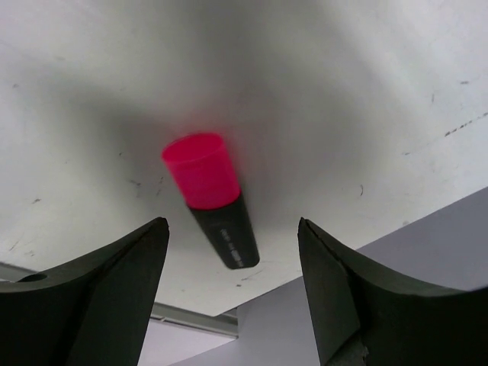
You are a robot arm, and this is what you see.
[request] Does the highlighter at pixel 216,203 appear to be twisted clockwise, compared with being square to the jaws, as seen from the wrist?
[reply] No
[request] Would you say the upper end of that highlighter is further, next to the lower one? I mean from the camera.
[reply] No
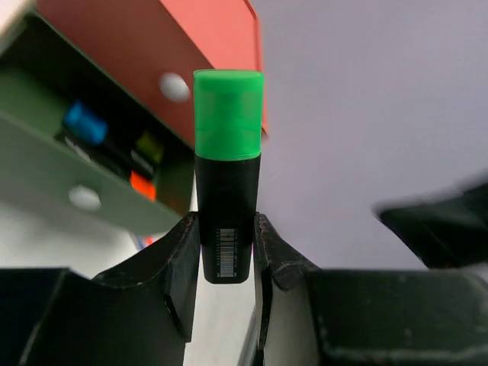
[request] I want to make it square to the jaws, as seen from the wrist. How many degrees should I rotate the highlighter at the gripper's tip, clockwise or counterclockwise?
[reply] Turn it 1° counterclockwise
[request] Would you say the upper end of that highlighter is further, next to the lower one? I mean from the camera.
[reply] No
